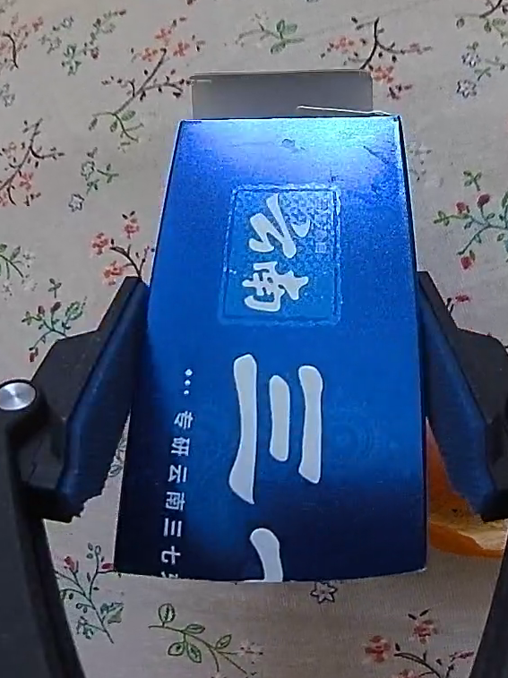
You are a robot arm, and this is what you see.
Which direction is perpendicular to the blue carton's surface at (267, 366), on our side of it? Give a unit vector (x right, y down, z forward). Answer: x=-0.11, y=-0.32, z=-0.94
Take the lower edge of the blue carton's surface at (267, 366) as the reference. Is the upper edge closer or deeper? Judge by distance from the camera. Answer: Deeper
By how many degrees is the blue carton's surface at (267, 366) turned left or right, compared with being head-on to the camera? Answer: Left by 5 deg
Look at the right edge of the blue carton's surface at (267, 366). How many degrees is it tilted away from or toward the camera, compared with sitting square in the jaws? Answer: Toward by 5 deg
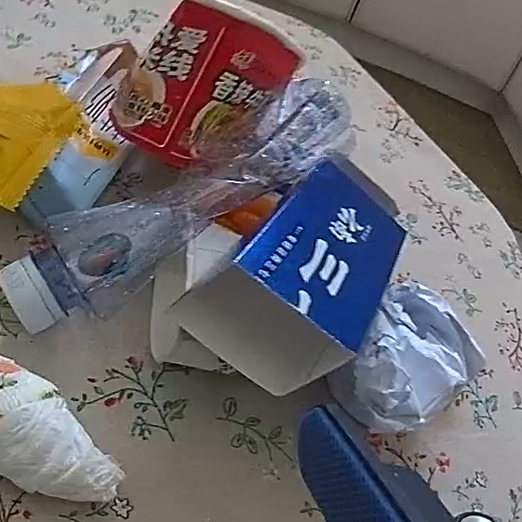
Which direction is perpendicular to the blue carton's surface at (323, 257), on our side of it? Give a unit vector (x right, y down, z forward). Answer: x=0.50, y=-0.60, z=-0.62
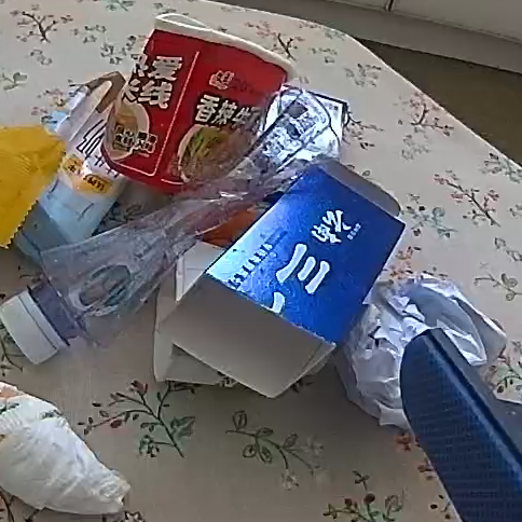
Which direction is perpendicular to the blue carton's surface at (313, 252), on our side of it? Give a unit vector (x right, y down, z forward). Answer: x=0.35, y=-0.69, z=-0.63
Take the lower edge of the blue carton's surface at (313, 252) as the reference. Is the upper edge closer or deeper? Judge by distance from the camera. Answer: Deeper
